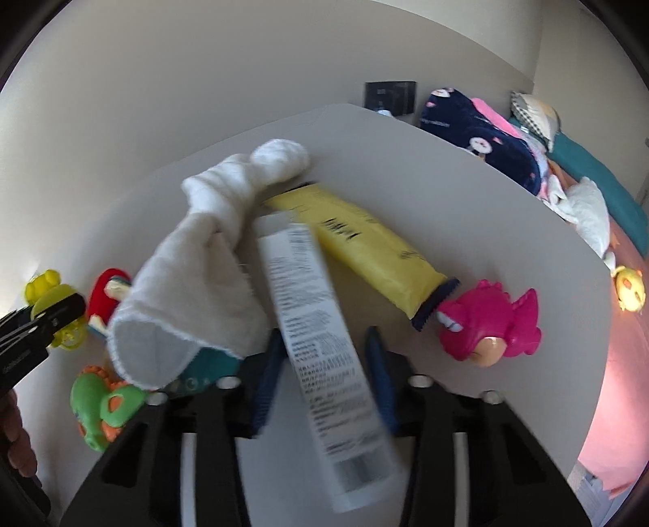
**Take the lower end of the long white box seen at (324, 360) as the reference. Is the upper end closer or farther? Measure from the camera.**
Farther

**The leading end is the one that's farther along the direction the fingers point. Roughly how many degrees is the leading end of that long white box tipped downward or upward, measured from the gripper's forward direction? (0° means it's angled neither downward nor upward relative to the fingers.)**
Up by 42 degrees

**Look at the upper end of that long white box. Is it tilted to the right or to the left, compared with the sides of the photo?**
Left

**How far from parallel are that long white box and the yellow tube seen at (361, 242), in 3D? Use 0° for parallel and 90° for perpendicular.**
21 degrees

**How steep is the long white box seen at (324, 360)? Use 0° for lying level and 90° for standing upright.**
2 degrees

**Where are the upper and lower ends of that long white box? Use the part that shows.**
(278, 212) and (375, 502)

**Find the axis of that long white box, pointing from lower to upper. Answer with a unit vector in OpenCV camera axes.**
(-0.30, -0.77, 0.56)

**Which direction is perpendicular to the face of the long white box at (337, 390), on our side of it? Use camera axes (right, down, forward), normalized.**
(-0.05, -0.58, -0.81)

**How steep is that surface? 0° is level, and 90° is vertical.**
3 degrees

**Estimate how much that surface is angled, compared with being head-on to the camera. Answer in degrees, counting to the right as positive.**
0

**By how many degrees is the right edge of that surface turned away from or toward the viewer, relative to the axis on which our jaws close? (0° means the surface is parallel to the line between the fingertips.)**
Toward by 3 degrees

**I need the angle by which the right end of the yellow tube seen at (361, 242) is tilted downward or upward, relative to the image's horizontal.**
Down by 38 degrees

